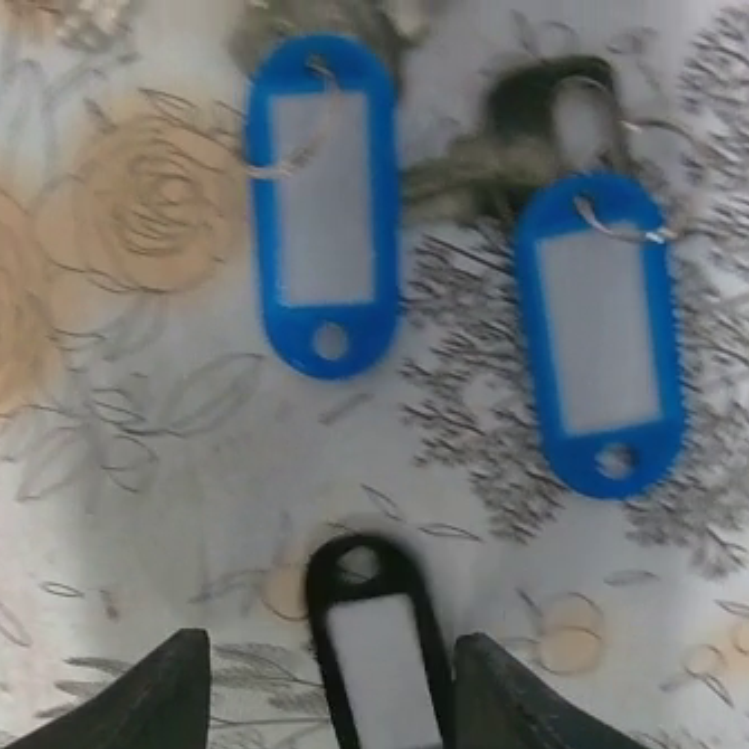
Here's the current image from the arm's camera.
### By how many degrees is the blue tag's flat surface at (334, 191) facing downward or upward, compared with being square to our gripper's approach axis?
30° upward

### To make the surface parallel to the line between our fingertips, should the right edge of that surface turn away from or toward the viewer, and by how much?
turn it 9° away from the viewer

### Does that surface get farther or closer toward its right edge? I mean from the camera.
closer

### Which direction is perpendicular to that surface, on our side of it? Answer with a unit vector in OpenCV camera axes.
(-0.12, 0.14, -0.98)

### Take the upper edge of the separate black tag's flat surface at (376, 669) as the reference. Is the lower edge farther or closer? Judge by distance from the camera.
farther

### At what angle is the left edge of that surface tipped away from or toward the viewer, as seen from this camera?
5° away from the viewer

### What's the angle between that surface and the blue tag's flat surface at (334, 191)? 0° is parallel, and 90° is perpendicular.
4°

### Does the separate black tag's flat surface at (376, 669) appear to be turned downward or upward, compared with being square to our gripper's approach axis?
upward

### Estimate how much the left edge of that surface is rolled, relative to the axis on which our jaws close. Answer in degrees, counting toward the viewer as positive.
-6

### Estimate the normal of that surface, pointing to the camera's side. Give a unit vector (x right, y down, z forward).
(-0.07, 0.10, -0.99)

